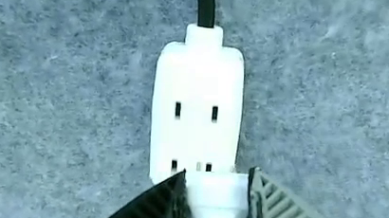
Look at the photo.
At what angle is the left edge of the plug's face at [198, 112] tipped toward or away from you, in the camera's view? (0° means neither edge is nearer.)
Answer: 4° away.
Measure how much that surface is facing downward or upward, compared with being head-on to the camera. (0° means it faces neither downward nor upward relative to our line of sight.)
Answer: 9° down.
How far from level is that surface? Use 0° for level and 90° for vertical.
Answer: 19°.
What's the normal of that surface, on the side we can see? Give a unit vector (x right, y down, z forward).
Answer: [-0.08, 0.14, -0.99]
